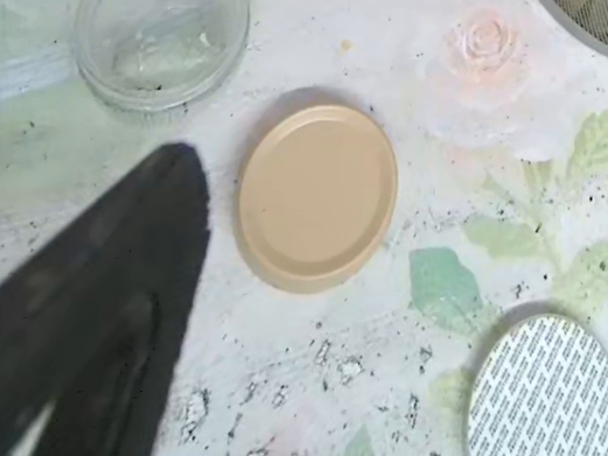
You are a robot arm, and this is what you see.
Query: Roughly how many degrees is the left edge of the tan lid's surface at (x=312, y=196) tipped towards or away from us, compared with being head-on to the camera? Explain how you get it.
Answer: Normal (right, down, forward): [0.03, -0.12, -0.99]
Result: towards us by 2 degrees
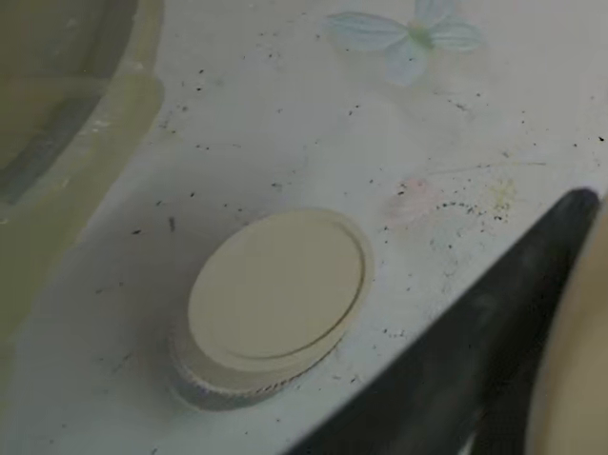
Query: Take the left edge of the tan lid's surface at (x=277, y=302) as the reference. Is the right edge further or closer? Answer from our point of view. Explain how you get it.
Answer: Normal (right, down, forward): [0.25, -0.36, -0.90]
Result: further
